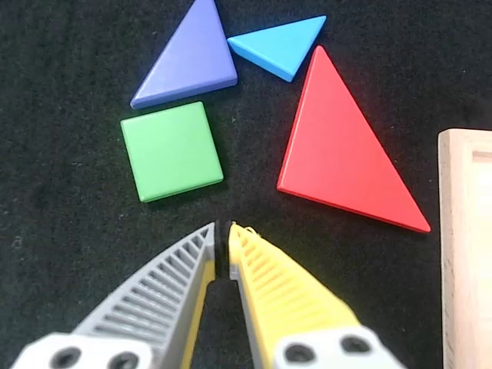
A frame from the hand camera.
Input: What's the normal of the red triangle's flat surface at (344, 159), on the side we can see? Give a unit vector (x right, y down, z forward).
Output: x=0.01, y=-0.18, z=-0.98
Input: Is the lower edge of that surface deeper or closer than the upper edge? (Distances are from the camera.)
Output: closer
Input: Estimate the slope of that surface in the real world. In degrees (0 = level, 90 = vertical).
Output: 1 degree
